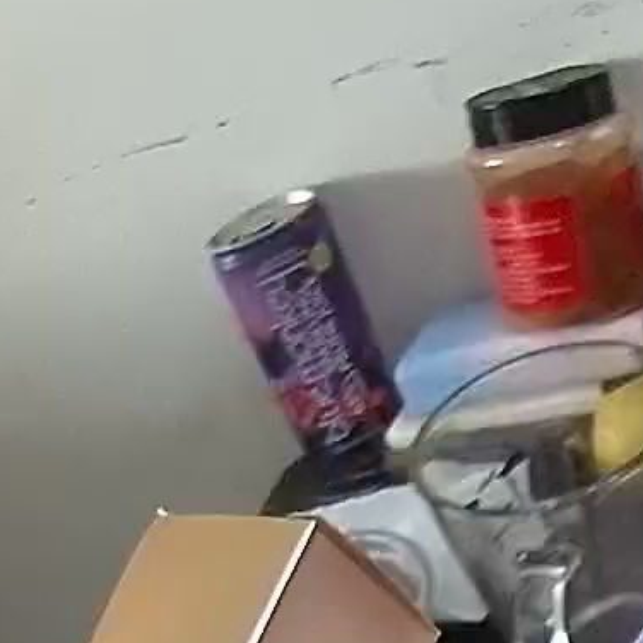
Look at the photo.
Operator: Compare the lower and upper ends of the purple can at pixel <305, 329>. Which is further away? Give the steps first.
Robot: Ends: upper <259, 204>; lower <355, 454>
Axis, lower to upper (right, down, forward): x=-0.36, y=-0.86, z=-0.37
Result: the lower end
